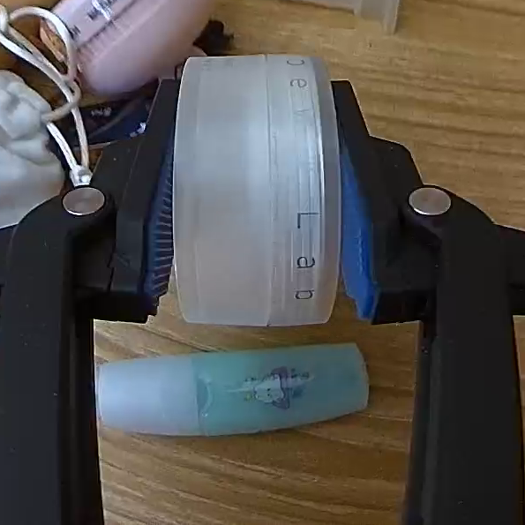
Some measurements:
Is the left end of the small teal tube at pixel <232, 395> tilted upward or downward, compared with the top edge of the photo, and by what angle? 7° down
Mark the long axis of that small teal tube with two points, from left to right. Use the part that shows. <96, 404> and <366, 369>
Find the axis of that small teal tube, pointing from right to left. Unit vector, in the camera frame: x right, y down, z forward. (-0.98, 0.19, 0.03)
